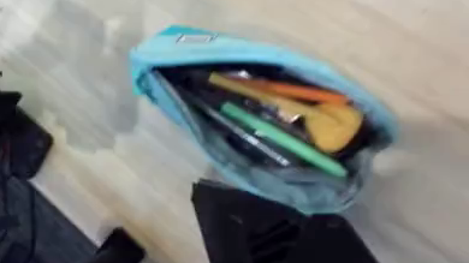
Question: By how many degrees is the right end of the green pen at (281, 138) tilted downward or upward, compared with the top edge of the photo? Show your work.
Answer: Ends: right (347, 175); left (222, 105)
Result: 29° down.

